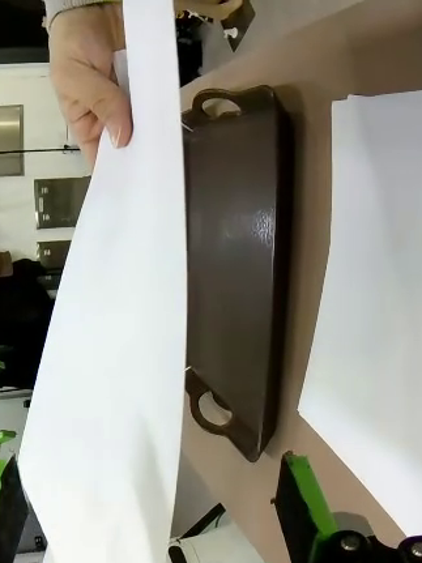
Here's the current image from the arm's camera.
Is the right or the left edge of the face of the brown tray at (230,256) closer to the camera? Right.
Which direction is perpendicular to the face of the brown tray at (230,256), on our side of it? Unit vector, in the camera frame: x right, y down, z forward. x=-0.91, y=0.07, z=-0.40
